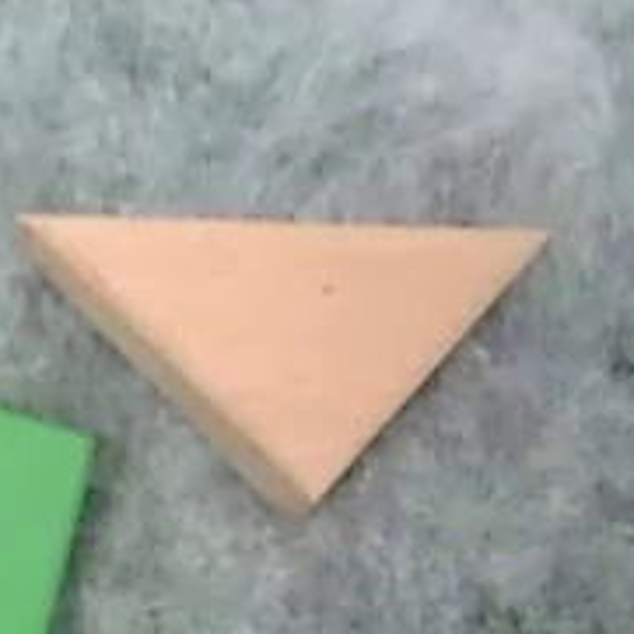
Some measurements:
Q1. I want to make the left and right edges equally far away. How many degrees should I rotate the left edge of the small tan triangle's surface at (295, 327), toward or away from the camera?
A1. turn it 16 degrees away from the camera

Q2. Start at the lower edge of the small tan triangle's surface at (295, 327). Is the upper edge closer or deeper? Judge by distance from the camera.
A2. deeper

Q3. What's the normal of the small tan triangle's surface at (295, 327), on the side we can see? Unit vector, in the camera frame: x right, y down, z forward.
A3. (0.28, -0.35, -0.90)

